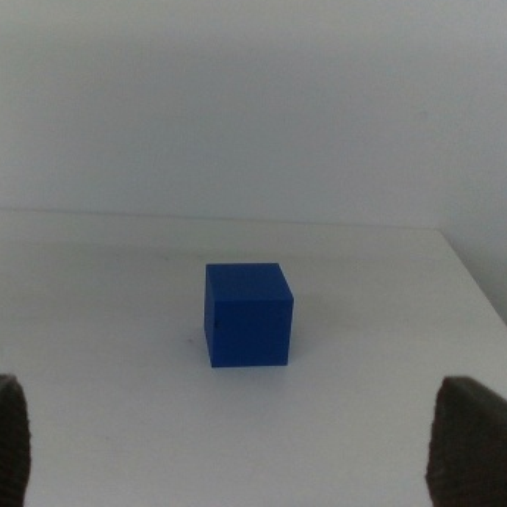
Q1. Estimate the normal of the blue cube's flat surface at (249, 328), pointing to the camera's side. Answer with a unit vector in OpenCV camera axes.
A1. x=0.16, y=0.49, z=-0.86

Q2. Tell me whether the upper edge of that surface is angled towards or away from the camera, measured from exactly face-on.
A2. towards

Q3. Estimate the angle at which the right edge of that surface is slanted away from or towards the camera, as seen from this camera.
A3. away by 11°

